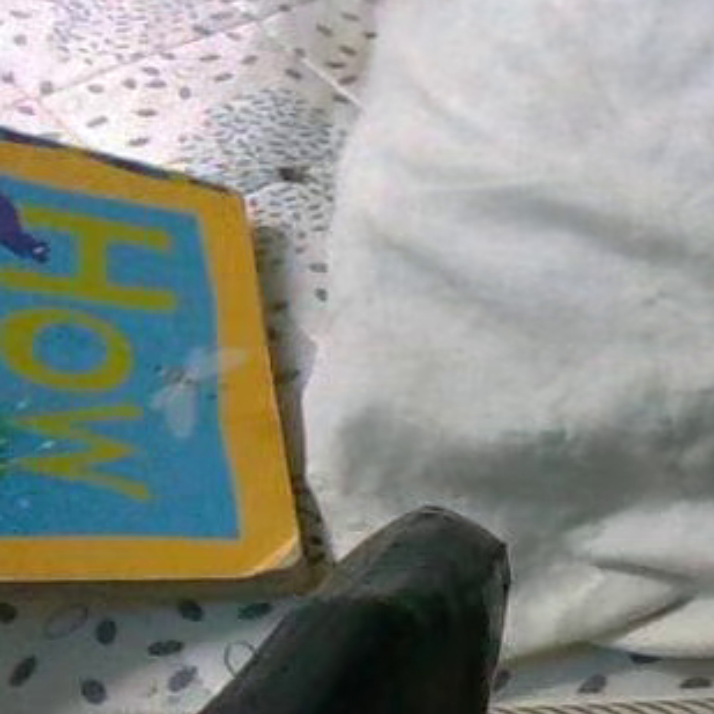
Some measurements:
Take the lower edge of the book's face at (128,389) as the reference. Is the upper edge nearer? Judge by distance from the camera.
No
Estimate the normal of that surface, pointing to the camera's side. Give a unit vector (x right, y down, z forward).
x=0.24, y=-0.63, z=-0.74
